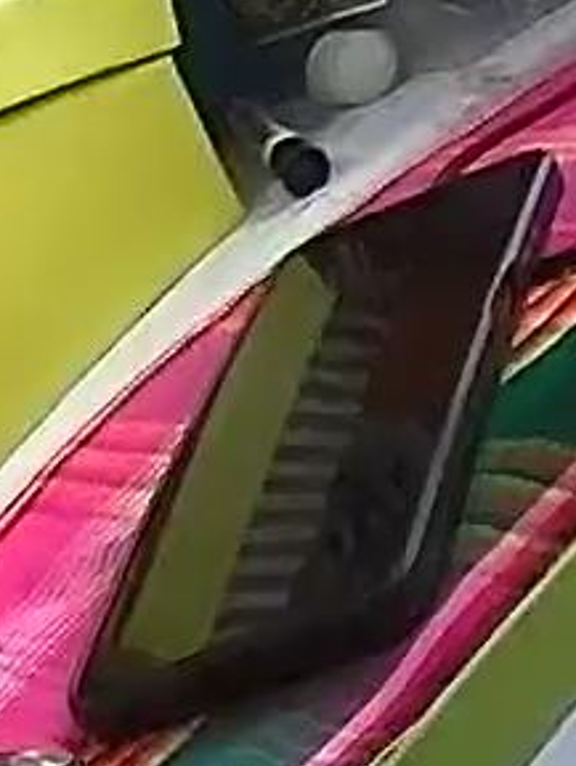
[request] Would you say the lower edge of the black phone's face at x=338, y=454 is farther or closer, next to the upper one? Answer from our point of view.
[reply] Closer.
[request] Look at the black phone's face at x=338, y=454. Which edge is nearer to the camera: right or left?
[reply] Right.
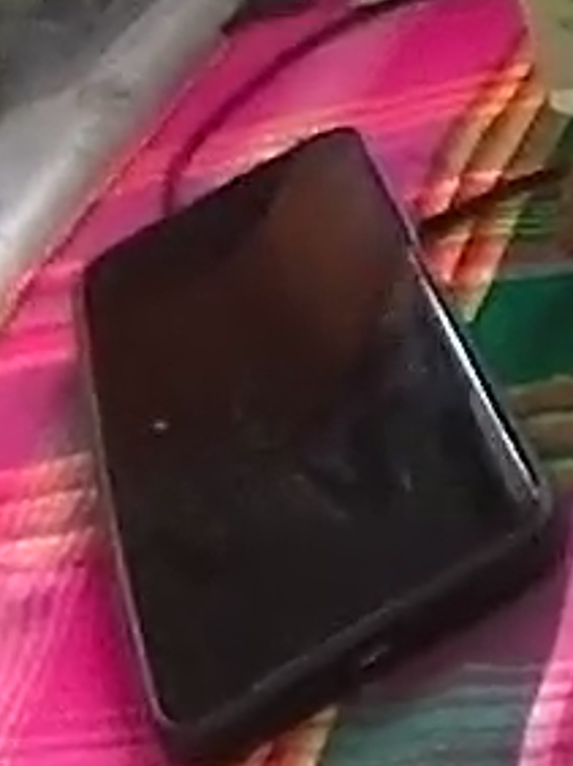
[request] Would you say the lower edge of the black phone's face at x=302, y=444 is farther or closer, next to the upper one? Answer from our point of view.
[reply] Closer.
